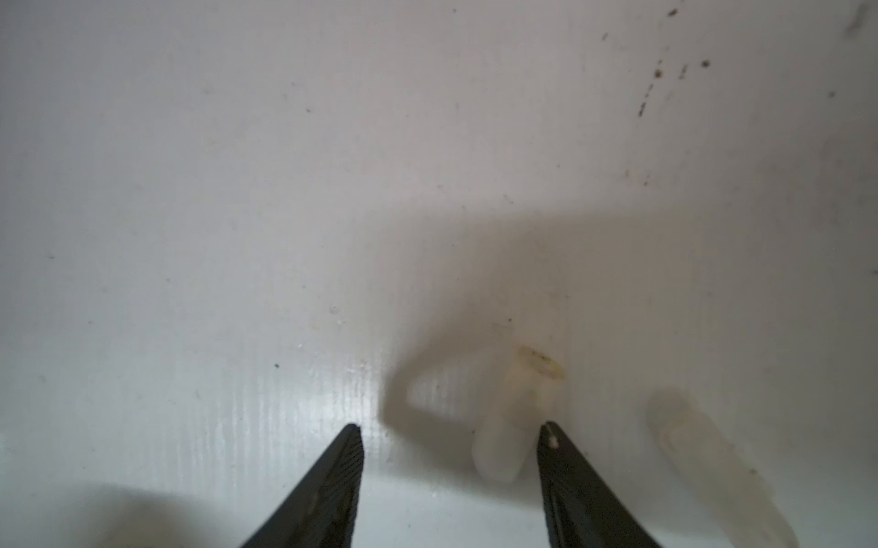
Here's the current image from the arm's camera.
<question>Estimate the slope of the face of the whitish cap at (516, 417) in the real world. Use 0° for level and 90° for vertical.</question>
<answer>1 deg</answer>
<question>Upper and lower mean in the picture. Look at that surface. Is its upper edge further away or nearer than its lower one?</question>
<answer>nearer</answer>
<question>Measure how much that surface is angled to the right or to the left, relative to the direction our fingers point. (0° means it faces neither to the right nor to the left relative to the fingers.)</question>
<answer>to the left by 9 deg</answer>
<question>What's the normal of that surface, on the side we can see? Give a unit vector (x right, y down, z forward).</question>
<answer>[-0.17, 0.10, -0.98]</answer>
